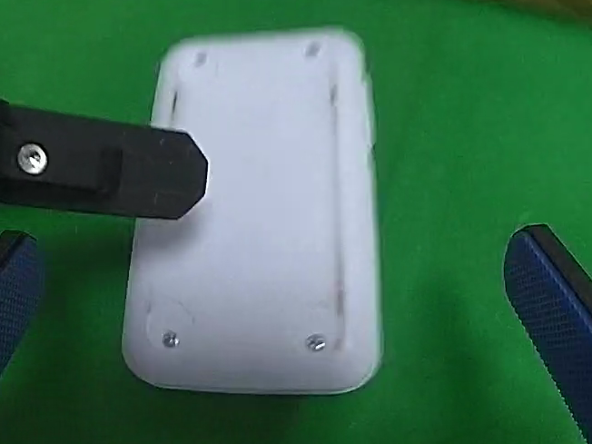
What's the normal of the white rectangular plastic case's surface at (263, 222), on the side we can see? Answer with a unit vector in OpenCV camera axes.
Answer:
[-0.14, -0.30, -0.94]
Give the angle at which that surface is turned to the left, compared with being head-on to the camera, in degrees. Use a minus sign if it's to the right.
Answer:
11
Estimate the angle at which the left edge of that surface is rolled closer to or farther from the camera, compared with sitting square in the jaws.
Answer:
Farther by 11 degrees.
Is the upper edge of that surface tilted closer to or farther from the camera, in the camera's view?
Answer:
Farther.
